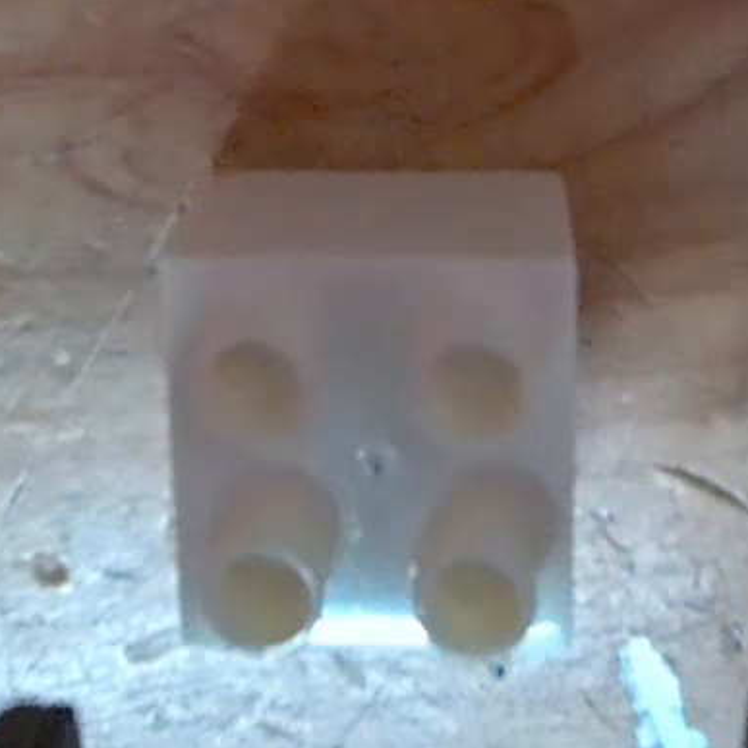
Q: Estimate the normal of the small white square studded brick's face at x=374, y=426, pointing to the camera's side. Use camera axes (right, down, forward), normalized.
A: [-0.04, 0.46, -0.89]
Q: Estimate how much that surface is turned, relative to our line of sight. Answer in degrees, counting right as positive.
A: -3
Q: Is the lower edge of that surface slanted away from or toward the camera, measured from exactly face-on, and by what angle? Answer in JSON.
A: {"direction": "away", "degrees": 29}
